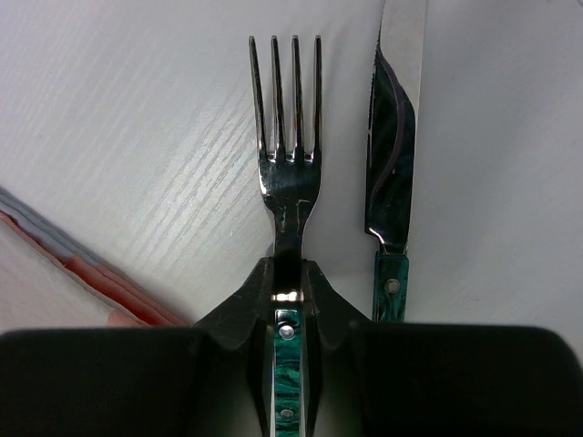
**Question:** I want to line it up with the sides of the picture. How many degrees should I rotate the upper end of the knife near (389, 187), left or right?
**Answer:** turn it 1 degree right

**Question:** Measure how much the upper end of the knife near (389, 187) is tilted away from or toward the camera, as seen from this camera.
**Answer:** 13 degrees toward the camera

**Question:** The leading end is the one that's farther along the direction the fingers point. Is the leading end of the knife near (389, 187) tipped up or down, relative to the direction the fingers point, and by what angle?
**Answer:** 56 degrees up

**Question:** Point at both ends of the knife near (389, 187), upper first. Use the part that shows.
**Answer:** (387, 46) and (391, 321)

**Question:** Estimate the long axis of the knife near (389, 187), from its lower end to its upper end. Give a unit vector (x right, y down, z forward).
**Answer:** x=-0.08, y=-0.96, z=-0.26

